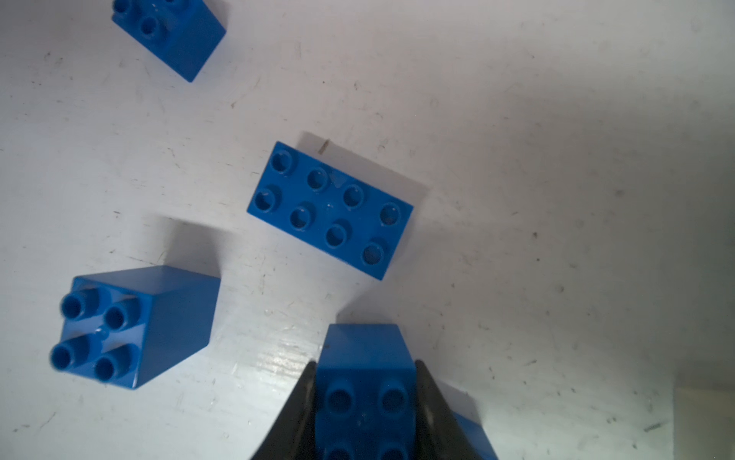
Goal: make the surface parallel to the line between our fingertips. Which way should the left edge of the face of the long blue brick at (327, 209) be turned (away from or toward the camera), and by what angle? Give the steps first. Normal (right, down, forward): [-0.07, -0.04, -1.00]
Line between the fingertips: [1.00, 0.01, 0.00]
Result: turn it toward the camera by 4 deg
